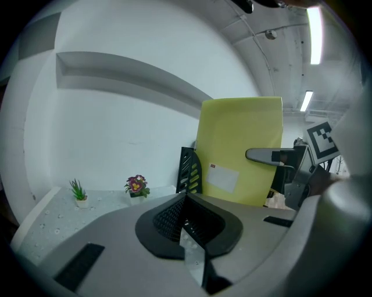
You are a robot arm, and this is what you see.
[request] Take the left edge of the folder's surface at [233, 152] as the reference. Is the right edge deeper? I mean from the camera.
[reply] No.
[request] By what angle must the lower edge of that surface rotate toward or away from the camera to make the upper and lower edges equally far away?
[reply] Turn it 5° away from the camera.
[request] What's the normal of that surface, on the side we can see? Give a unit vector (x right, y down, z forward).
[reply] x=-0.70, y=-0.12, z=-0.71
